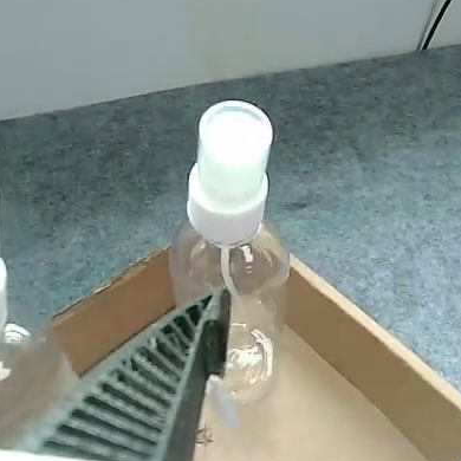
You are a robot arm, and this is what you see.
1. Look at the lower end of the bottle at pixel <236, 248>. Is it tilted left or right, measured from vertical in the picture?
Right.
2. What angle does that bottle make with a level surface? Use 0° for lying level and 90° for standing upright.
83°.
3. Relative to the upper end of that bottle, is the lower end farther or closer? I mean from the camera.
Farther.
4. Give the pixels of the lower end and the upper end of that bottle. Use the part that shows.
<260, 402> and <214, 102>
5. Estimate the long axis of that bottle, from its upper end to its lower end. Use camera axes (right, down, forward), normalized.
[0.10, 0.64, 0.76]
